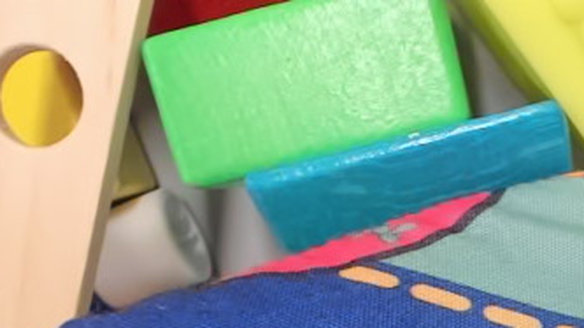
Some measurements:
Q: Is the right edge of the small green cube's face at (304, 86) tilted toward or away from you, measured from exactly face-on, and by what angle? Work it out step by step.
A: Normal (right, down, forward): (-0.19, -0.05, -0.98)
Result: Toward me by 10 deg.
